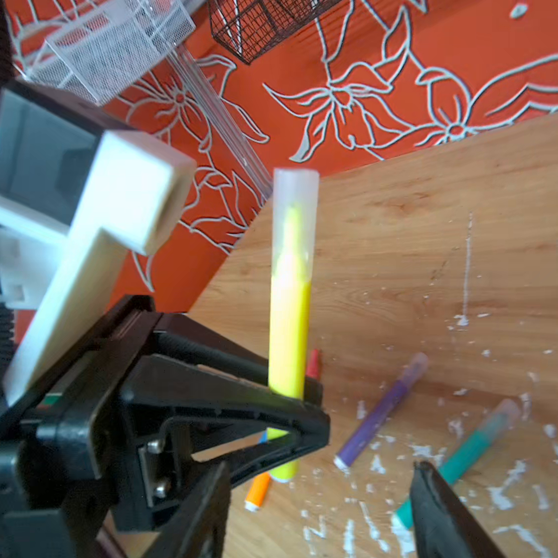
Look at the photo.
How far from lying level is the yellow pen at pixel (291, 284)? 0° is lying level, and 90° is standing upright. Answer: 47°
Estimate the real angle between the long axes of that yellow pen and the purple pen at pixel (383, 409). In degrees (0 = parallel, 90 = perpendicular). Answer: 48°
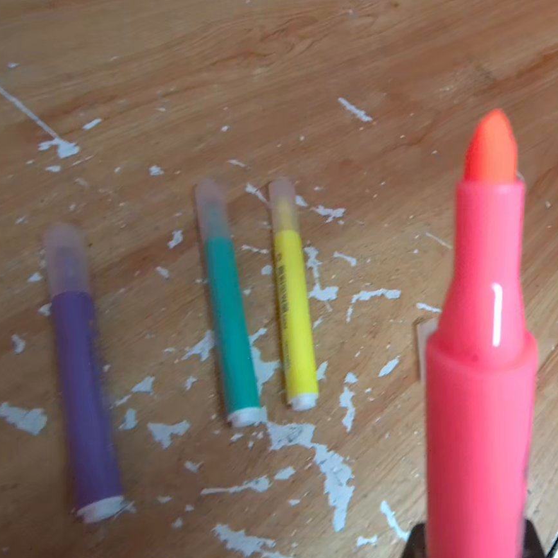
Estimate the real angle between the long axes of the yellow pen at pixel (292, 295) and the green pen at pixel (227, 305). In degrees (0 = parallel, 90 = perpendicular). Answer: 5°
